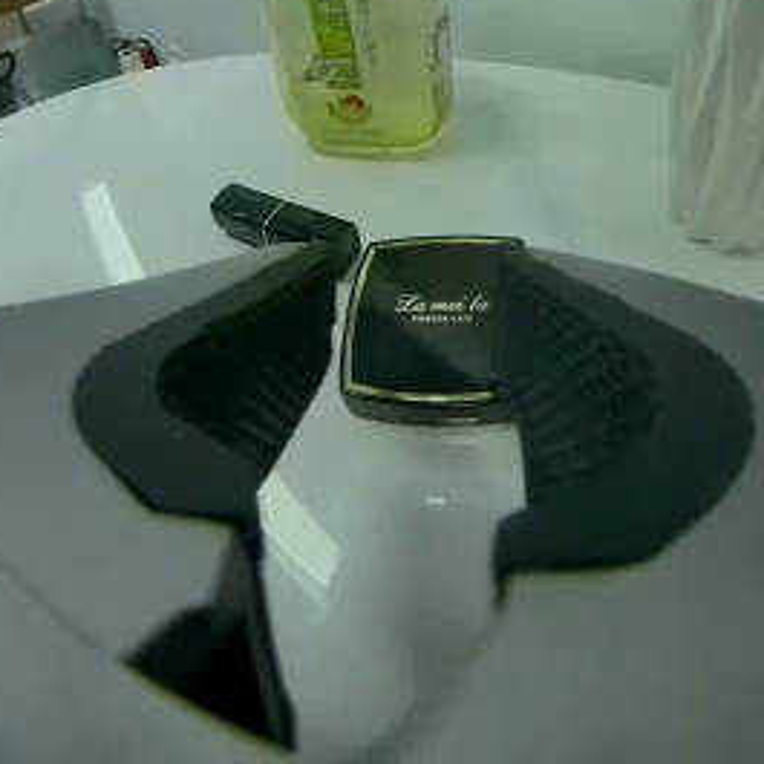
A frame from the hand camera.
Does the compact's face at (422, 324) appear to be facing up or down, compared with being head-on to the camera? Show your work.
Normal (right, down, forward): x=-0.15, y=-0.39, z=-0.91
Result: Up
